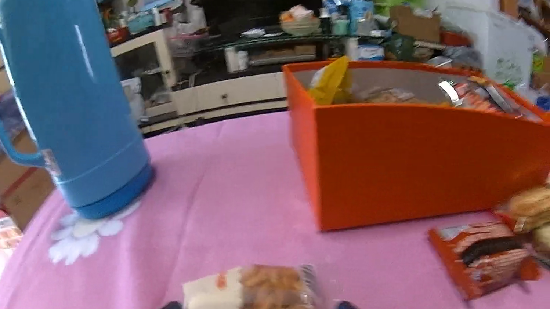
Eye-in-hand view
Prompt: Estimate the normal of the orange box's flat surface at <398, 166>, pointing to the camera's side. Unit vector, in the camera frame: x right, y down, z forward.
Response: [0.05, 0.48, -0.88]

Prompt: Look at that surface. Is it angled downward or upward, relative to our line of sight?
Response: Downward

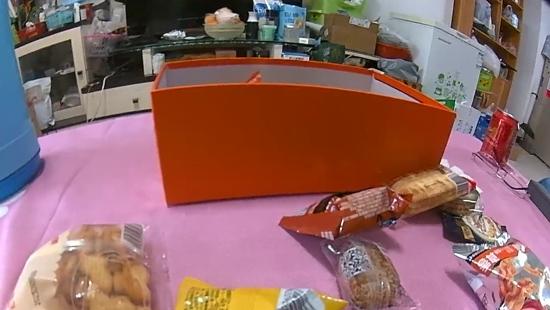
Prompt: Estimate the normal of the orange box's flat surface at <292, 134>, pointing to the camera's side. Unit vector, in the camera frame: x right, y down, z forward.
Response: [0.25, 0.44, -0.86]

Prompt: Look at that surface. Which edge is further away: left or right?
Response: The right edge

